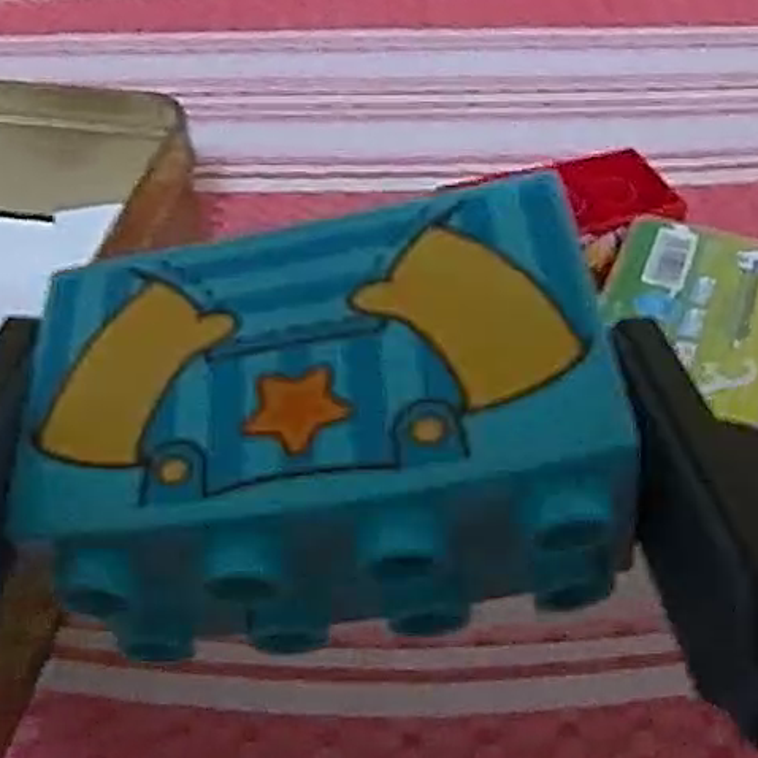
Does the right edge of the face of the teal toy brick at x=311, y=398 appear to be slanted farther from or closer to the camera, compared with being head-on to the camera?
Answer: closer
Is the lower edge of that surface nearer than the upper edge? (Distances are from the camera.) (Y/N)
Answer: Y
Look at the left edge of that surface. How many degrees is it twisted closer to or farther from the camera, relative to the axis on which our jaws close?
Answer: farther by 14 degrees
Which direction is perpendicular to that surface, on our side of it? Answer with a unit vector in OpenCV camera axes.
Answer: x=-0.19, y=-0.54, z=-0.82
